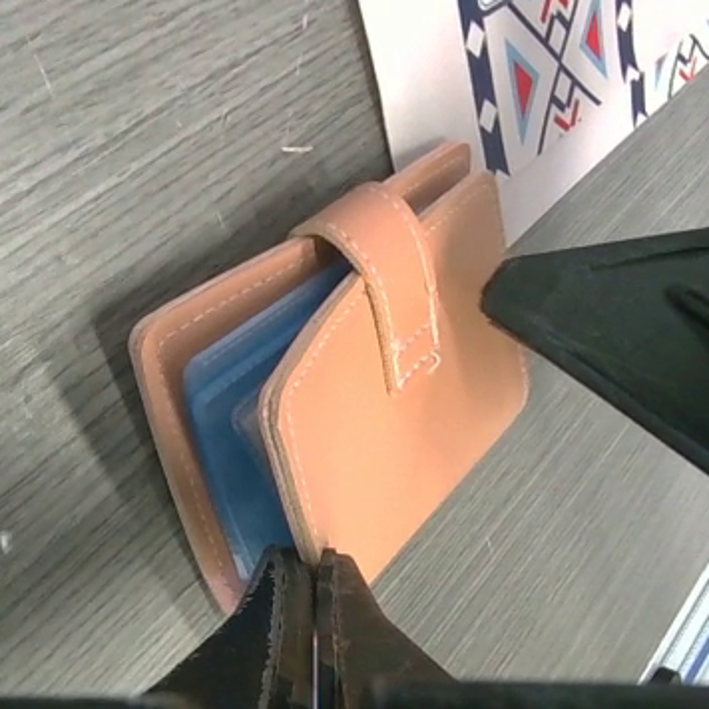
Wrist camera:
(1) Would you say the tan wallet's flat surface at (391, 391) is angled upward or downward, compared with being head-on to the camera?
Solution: Down.
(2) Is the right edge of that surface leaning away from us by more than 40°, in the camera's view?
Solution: Yes.
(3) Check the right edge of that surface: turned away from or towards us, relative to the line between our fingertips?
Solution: Away.
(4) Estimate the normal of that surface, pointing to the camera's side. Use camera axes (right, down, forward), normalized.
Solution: [0.84, 0.09, -0.54]
